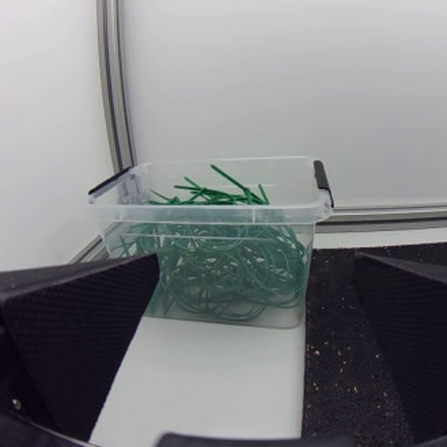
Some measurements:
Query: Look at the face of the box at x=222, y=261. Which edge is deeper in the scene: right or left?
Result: The left edge.
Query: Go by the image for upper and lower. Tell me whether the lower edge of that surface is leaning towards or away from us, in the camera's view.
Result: Away from us.
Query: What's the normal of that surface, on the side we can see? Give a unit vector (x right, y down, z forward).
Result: (-0.23, 0.54, -0.81)
